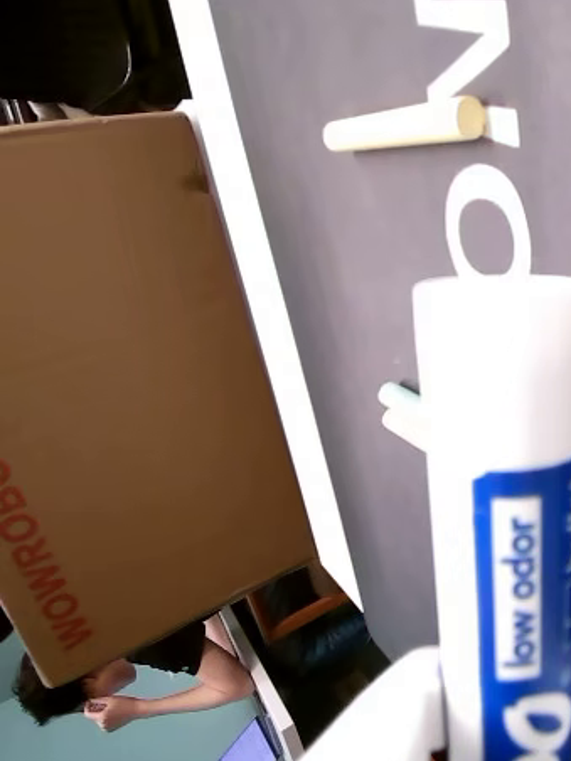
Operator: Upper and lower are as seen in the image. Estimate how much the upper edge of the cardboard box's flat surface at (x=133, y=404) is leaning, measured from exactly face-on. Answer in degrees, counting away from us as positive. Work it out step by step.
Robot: Normal (right, down, forward): (0.31, 0.22, -0.93)
Result: -15
